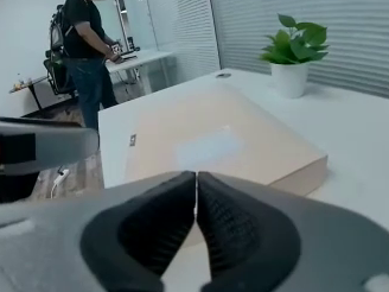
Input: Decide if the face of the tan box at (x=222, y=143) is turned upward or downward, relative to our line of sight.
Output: upward
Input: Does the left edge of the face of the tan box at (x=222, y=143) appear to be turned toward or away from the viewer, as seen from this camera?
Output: away from the viewer
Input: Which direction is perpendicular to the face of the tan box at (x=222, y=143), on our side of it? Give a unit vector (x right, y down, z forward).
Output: x=-0.19, y=-0.77, z=-0.61
